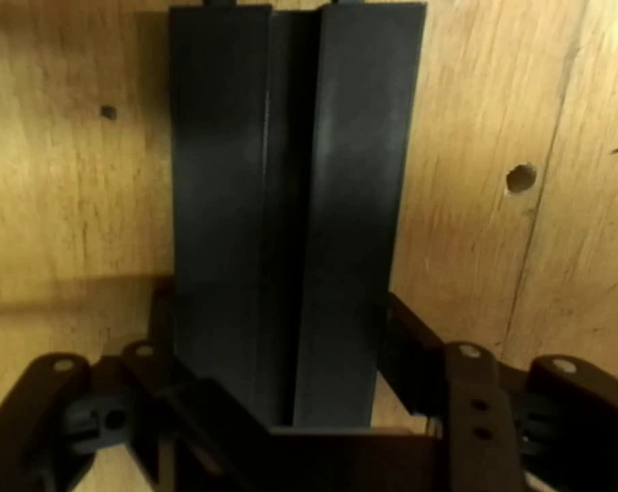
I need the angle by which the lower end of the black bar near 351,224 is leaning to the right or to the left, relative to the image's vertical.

left by 6°

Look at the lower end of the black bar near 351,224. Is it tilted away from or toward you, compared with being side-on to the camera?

away

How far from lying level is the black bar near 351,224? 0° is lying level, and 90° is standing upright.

1°

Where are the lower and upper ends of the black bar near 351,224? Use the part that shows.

329,431 and 375,2

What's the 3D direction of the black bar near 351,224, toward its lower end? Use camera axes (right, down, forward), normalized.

x=-0.07, y=0.93, z=0.35

